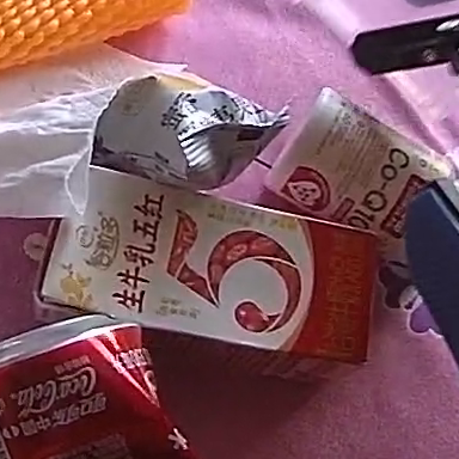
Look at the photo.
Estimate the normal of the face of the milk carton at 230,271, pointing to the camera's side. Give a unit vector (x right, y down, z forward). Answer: x=0.23, y=-0.36, z=-0.91
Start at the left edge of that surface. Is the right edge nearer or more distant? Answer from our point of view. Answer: more distant
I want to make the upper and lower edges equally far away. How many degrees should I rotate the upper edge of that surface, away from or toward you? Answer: turn it 18 deg toward me
